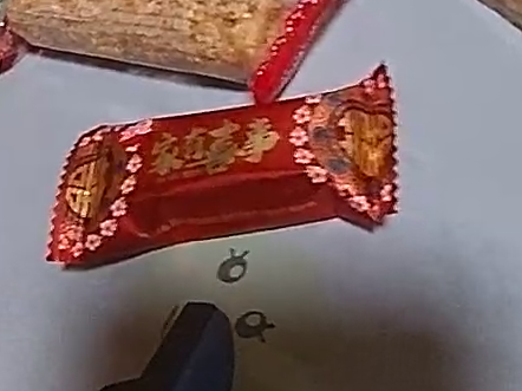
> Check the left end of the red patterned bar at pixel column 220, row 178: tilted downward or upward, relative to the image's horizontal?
Down.
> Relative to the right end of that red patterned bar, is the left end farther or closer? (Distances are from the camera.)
Farther.
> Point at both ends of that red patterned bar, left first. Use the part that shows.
column 35, row 209 and column 406, row 145
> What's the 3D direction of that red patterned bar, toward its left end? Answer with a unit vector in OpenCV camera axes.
[-0.94, 0.16, 0.29]
